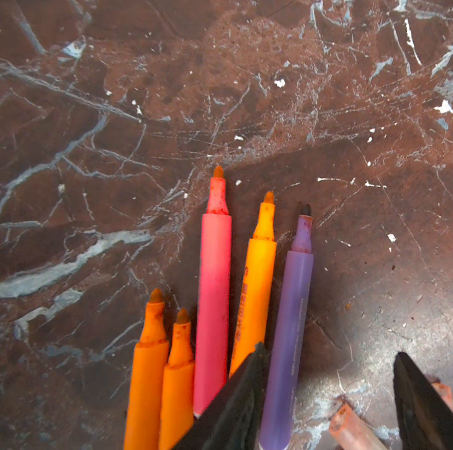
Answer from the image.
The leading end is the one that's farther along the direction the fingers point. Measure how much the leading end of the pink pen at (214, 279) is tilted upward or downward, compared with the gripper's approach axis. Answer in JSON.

{"direction": "up", "degrees": 57}

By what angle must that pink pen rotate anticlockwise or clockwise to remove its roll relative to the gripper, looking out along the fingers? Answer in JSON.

{"turn": "none", "degrees": 0}

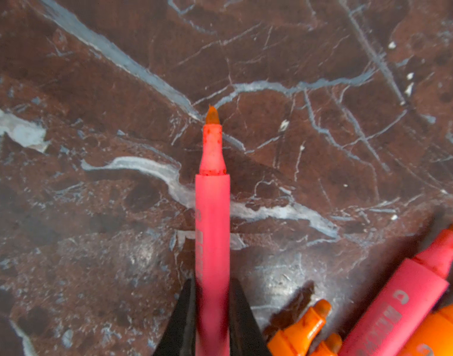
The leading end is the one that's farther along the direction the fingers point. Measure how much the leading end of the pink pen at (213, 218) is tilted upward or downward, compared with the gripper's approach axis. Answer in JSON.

{"direction": "up", "degrees": 66}

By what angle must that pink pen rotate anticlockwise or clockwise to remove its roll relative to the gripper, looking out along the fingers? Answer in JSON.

{"turn": "none", "degrees": 0}

